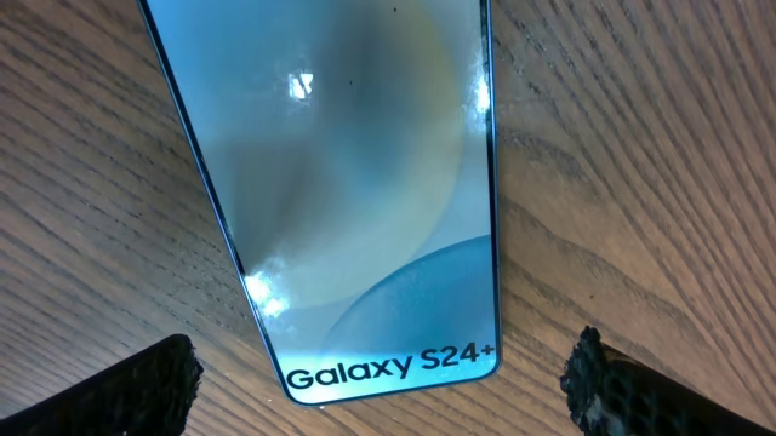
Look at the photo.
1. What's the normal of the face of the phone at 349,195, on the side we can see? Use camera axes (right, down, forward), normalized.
[0.05, 0.41, -0.91]
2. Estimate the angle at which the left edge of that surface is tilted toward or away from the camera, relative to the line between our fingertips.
toward by 3 degrees
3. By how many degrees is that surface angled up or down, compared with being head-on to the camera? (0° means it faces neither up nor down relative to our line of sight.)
down by 21 degrees
